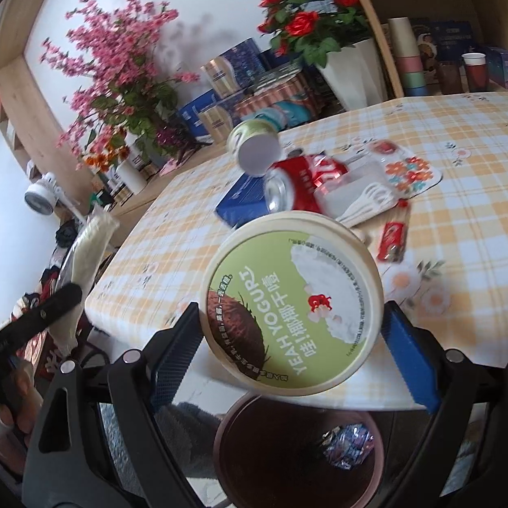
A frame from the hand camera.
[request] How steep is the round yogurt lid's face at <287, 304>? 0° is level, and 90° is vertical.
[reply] 48°
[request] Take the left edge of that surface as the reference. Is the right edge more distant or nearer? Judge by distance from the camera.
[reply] Nearer
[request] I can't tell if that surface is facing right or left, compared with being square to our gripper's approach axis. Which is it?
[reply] Left
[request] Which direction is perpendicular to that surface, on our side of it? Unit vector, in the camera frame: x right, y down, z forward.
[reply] (-0.29, 0.07, -0.95)
